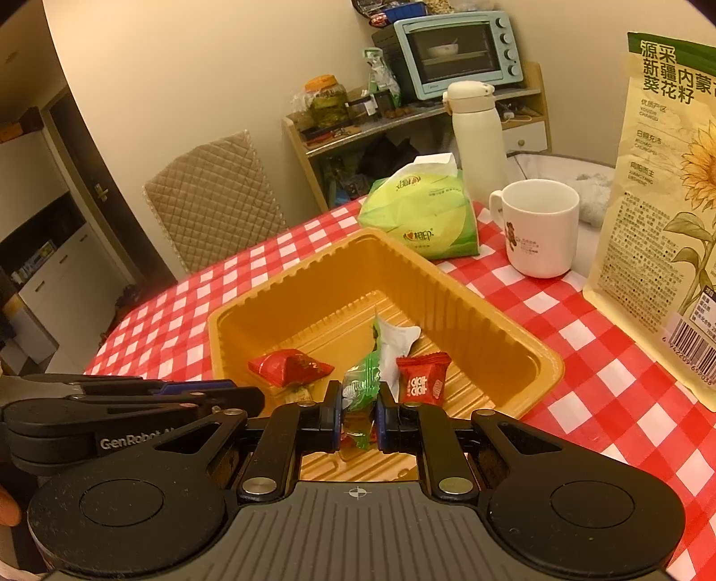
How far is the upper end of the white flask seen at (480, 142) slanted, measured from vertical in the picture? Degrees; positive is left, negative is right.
9
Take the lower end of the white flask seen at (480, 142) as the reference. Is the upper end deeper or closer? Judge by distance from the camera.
Closer
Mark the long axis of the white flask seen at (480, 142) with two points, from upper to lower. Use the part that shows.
(468, 80) and (488, 205)
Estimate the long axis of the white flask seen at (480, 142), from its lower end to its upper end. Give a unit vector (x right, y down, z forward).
[-0.26, -0.80, -0.54]
